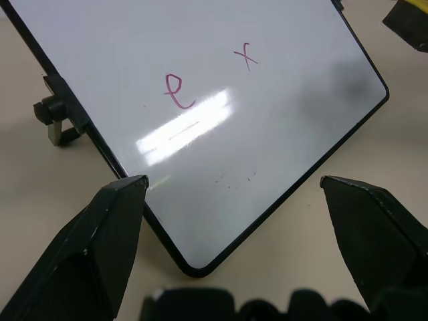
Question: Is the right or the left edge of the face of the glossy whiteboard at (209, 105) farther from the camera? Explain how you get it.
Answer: Normal (right, down, forward): [0.43, -0.22, -0.88]
Result: The right edge

